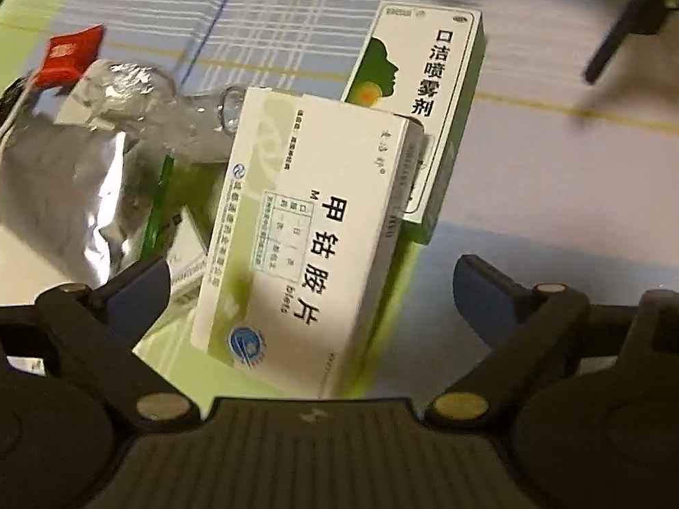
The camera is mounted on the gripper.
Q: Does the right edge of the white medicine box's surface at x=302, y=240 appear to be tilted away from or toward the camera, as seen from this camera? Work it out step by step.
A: Normal (right, down, forward): [-0.37, 0.10, -0.92]
Result: toward the camera
